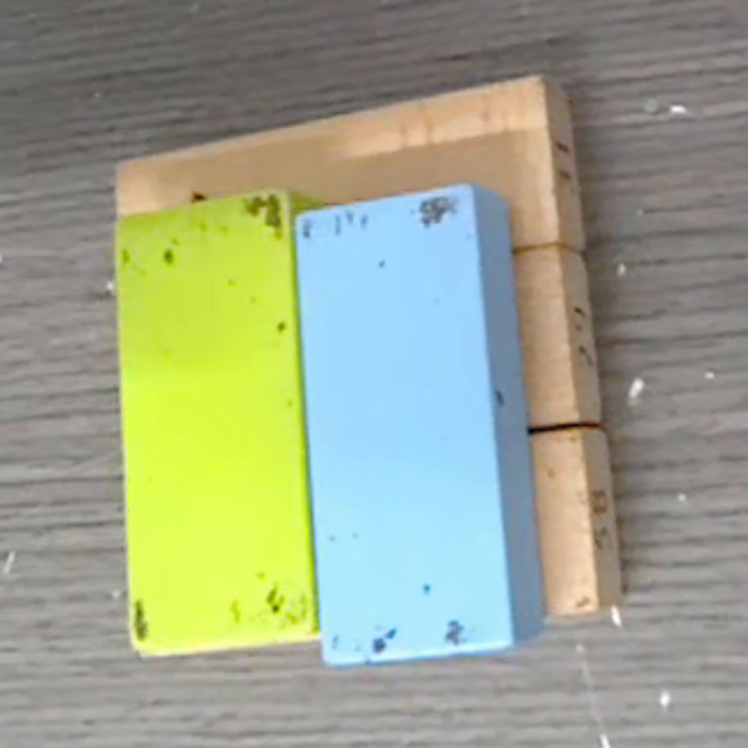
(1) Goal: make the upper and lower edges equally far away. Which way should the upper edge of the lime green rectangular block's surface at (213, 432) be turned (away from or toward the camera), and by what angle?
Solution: Turn it 2 degrees toward the camera
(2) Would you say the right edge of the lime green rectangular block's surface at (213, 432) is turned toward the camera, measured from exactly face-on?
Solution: Yes
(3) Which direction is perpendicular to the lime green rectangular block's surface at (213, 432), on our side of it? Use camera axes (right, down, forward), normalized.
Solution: (-0.43, -0.06, -0.90)
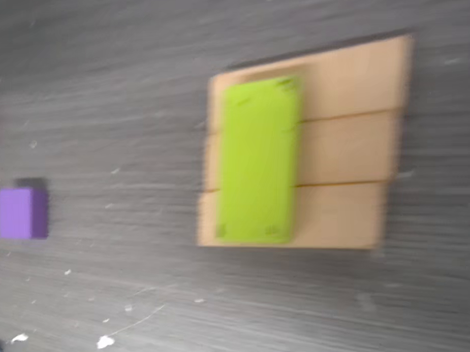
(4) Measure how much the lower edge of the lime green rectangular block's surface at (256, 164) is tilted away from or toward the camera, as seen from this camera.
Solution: 14 degrees toward the camera
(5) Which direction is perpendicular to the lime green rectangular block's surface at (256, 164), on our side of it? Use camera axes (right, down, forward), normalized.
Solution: (-0.27, -0.20, -0.94)
